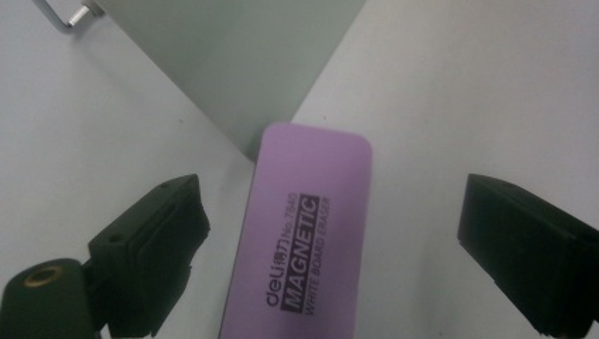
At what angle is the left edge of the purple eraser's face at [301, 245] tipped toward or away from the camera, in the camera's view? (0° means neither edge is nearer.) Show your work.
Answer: Normal (right, down, forward): (0.07, -0.29, -0.95)
Result: toward the camera by 4°
